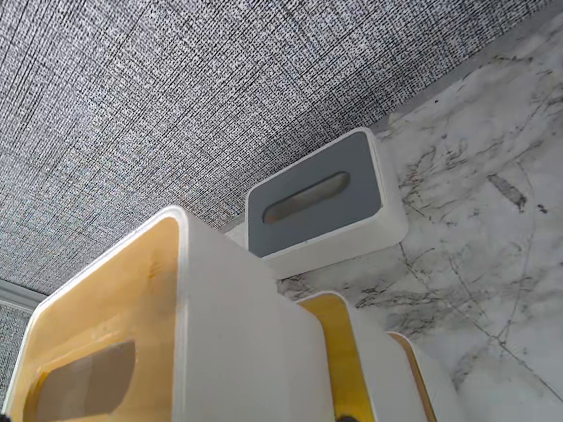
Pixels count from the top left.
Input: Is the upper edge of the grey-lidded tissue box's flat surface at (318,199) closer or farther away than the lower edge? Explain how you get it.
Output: Normal (right, down, forward): [-0.56, -0.45, -0.70]
Result: farther away
